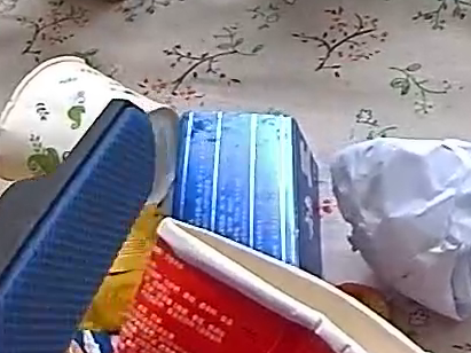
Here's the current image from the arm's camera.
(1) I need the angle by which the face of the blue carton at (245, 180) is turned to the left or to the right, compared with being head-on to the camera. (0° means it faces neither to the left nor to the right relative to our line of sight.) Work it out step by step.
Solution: Normal (right, down, forward): x=-0.15, y=-0.58, z=-0.80
Result: to the left by 10 degrees
